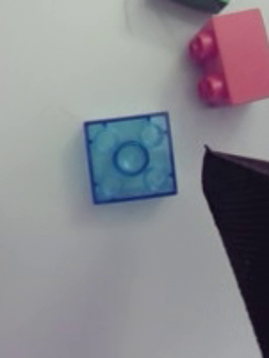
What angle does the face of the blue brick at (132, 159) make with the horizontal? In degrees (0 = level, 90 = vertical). 1°.
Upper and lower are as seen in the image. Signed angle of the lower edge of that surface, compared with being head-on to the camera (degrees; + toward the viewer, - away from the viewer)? -6
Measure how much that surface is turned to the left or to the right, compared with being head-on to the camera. 1° to the right.
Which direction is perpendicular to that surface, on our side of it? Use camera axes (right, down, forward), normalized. x=0.03, y=0.16, z=-0.99
